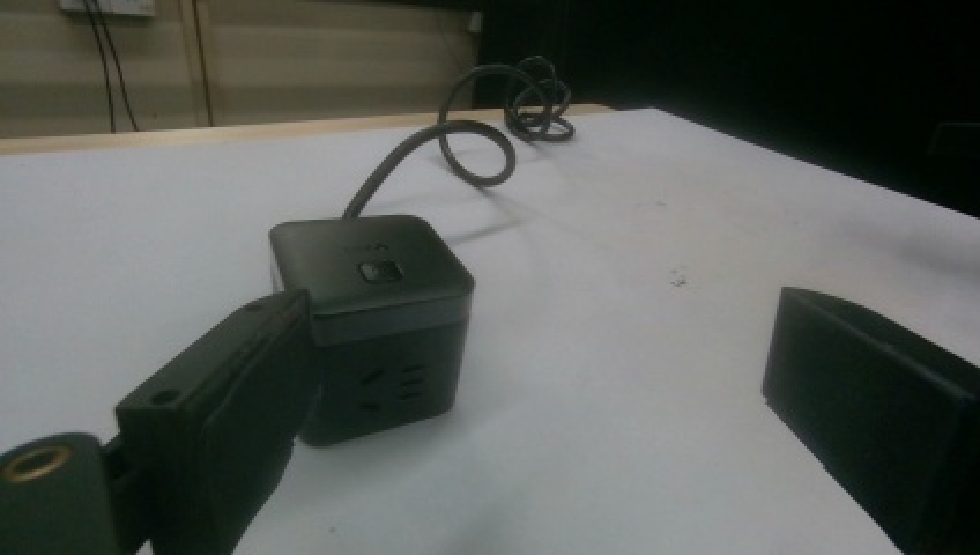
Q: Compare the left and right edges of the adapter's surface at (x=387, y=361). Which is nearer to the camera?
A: left
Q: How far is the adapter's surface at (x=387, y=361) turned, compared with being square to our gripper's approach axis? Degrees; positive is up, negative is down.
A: -19
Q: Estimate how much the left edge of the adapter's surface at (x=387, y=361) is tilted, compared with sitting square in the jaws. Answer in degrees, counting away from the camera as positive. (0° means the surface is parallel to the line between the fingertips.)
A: -25
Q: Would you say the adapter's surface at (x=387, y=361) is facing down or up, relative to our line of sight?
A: down
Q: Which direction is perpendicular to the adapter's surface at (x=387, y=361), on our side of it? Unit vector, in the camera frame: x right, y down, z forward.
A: [0.43, 0.54, -0.73]
